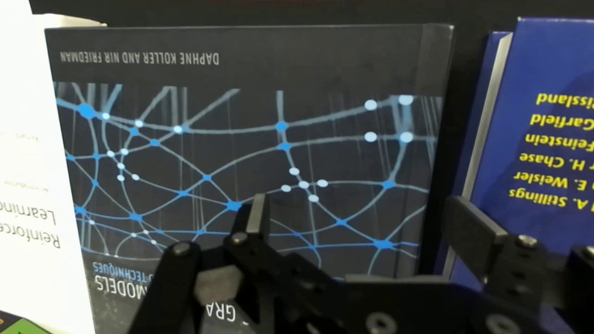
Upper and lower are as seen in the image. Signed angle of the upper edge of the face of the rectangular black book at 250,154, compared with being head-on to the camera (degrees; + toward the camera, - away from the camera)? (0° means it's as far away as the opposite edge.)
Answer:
14
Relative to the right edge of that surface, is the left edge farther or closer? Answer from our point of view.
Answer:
Farther.
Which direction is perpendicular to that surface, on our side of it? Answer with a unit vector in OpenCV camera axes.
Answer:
(-0.25, 0.25, -0.93)
